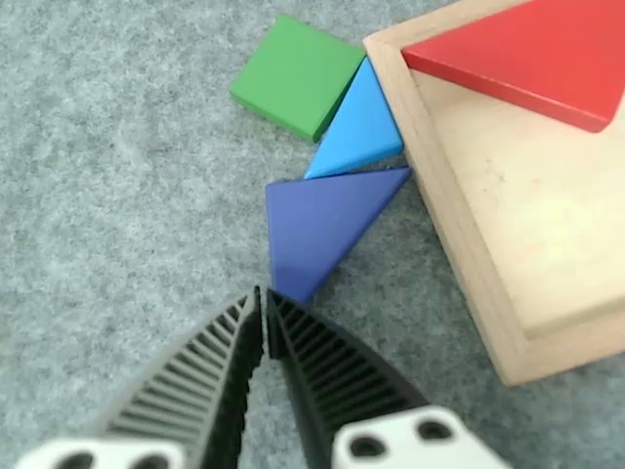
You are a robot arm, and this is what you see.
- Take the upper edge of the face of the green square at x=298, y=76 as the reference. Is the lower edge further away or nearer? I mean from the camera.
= Nearer
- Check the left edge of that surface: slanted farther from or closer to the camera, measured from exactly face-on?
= Farther
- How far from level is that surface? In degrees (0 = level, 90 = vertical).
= 1 degree
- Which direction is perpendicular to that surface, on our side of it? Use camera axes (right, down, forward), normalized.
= [-0.11, -0.22, -0.97]
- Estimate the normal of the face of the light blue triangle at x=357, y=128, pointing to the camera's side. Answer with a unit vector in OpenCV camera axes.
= [-0.13, -0.22, -0.97]
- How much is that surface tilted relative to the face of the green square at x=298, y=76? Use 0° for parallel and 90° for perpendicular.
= 1 degree
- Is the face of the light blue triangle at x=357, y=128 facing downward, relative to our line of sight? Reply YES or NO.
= NO
